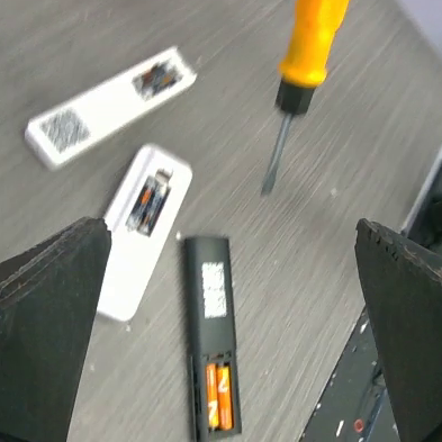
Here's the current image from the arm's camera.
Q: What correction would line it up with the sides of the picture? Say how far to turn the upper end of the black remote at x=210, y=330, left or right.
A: turn it right by 5°
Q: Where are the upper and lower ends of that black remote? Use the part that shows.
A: x=201, y=234 and x=221, y=440
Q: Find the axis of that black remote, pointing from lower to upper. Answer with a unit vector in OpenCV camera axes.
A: x=-0.11, y=-0.98, z=0.15
